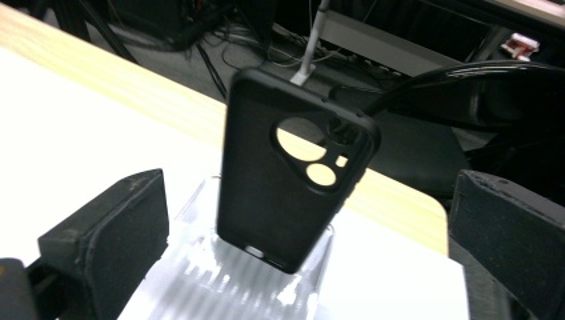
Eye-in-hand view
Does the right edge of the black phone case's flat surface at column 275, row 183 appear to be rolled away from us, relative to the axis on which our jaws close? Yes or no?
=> No
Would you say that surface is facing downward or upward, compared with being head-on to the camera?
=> Down
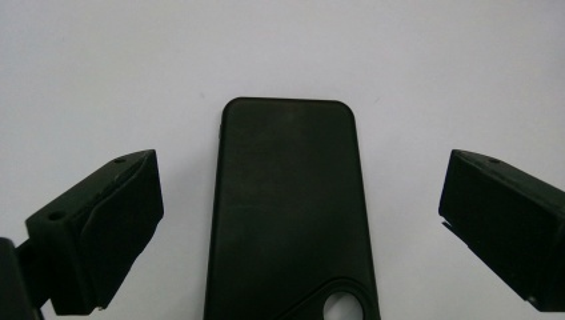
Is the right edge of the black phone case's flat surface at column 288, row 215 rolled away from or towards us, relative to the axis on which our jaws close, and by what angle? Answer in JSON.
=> {"direction": "away", "degrees": 4}
